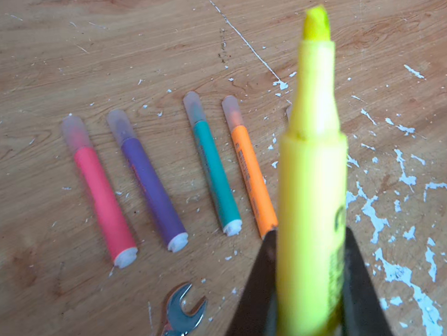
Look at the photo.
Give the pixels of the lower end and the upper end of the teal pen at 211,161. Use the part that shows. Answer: 235,235 and 188,92
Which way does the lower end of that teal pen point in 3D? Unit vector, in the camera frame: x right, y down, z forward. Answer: [0.34, 0.83, -0.44]
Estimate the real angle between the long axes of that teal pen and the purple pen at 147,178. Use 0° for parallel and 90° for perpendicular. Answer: 12 deg
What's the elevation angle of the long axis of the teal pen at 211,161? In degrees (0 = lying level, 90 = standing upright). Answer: 0 deg
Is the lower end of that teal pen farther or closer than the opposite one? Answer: Closer
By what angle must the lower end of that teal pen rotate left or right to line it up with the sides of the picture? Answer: Turn it left by 18 deg
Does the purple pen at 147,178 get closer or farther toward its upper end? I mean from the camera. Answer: Farther
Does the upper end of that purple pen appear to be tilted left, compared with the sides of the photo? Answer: Yes
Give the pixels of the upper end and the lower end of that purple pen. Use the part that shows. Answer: 114,109 and 181,249
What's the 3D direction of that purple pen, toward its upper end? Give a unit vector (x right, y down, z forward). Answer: [-0.52, -0.74, 0.42]
